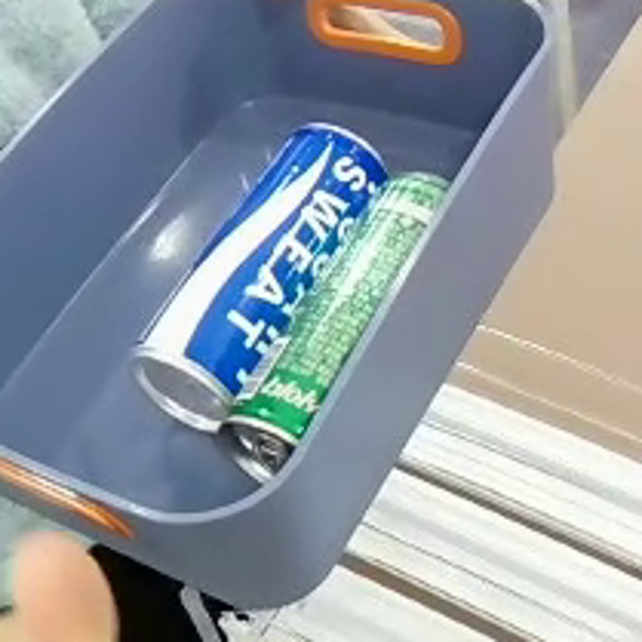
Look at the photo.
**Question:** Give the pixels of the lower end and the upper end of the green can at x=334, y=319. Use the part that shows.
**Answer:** x=238, y=467 and x=431, y=171

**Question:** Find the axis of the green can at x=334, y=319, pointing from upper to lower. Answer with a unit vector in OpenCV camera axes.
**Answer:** (-0.48, 0.75, -0.46)

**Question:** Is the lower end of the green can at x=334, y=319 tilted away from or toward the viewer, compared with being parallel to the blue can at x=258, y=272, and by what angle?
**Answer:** toward the viewer by 2°

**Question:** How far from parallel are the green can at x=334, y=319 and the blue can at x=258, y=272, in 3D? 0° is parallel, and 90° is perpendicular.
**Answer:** 2°

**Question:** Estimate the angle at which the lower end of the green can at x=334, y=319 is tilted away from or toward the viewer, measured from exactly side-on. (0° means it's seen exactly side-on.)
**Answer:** toward the viewer by 29°

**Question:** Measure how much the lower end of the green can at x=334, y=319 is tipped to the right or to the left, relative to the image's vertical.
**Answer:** to the left by 33°

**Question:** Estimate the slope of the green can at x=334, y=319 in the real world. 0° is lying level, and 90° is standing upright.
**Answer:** 1°

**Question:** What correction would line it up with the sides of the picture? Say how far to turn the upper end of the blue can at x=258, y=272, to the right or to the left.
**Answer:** turn it to the left by 34°

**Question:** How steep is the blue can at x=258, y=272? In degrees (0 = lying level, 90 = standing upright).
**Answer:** 3°

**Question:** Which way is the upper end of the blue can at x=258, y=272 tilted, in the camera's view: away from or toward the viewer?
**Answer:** away from the viewer

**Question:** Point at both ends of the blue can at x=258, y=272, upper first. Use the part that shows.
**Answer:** x=353, y=133 and x=165, y=412

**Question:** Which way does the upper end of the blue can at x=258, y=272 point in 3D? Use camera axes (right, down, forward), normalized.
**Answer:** (0.48, -0.76, 0.43)

